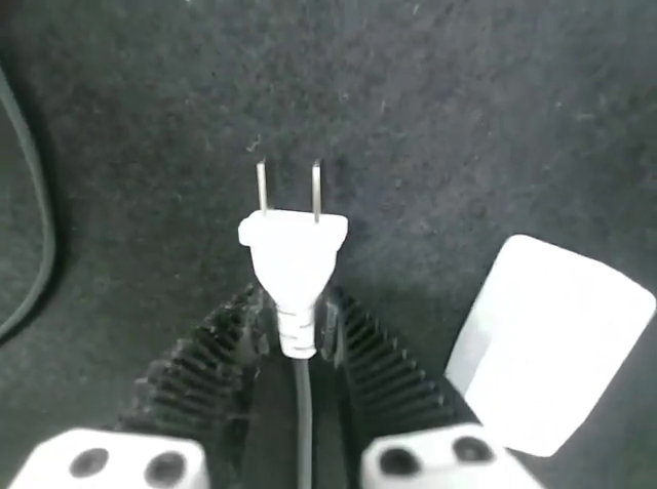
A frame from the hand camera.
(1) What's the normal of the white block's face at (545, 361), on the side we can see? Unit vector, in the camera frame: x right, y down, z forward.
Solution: x=-0.07, y=0.27, z=-0.96
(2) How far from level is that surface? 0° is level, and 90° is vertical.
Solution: 4°
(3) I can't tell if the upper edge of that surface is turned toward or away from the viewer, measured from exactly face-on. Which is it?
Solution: Toward the viewer
